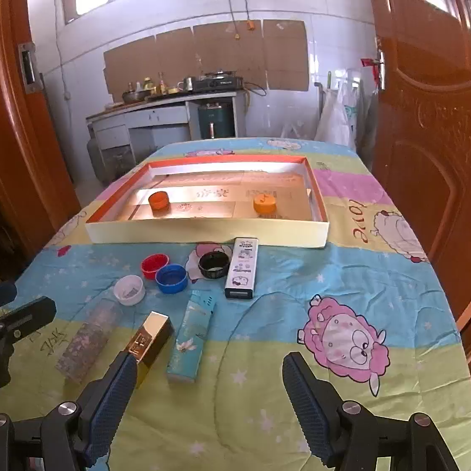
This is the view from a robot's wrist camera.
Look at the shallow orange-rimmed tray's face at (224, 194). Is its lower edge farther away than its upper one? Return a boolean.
false
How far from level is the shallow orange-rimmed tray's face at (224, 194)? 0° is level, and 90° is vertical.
0 deg
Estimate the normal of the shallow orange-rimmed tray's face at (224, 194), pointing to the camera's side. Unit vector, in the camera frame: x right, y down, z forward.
(-0.06, -0.82, -0.57)
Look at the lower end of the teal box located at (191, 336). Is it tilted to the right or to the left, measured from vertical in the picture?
left
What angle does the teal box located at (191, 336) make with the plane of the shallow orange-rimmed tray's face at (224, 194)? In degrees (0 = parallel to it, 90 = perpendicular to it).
3 deg
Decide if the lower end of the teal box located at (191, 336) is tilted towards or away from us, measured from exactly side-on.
towards
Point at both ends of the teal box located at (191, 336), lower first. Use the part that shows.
(178, 382) and (205, 291)
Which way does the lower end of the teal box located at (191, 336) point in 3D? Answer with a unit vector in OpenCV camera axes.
(-0.12, 0.53, -0.84)
